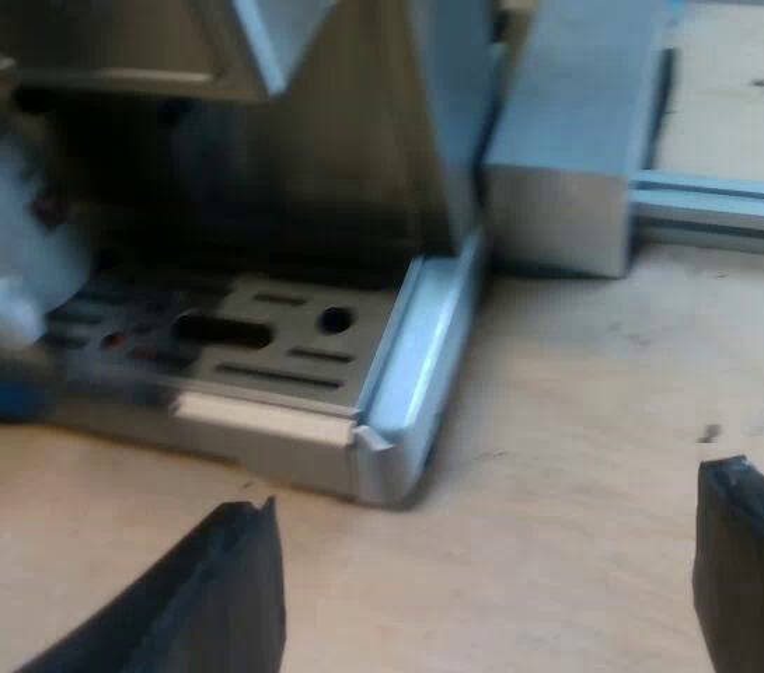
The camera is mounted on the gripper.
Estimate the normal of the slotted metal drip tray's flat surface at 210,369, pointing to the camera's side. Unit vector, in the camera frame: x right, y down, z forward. x=-0.19, y=-0.63, z=-0.75
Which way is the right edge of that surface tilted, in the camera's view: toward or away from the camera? toward
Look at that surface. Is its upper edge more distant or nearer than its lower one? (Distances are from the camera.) more distant
